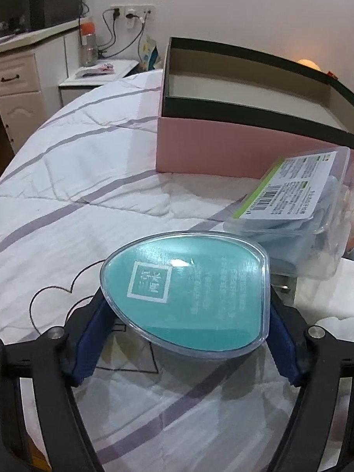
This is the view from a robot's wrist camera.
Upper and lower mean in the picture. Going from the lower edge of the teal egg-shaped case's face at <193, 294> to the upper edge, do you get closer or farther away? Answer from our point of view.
farther away
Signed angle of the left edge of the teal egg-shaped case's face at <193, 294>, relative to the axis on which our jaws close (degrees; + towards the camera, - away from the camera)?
0
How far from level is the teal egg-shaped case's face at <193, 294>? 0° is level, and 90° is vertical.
6°
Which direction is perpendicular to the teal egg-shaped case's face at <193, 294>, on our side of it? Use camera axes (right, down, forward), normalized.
x=-0.01, y=-0.52, z=-0.85
